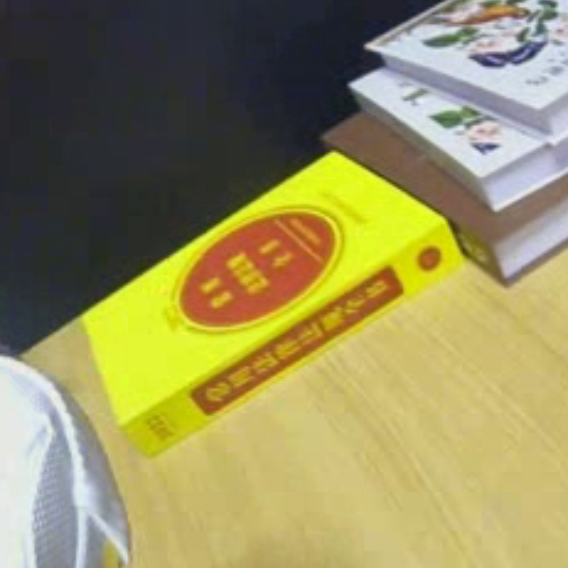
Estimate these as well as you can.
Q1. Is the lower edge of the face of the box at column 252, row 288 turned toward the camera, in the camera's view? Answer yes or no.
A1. yes

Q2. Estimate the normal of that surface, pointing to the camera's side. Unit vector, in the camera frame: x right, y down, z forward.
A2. (-0.42, -0.72, -0.56)

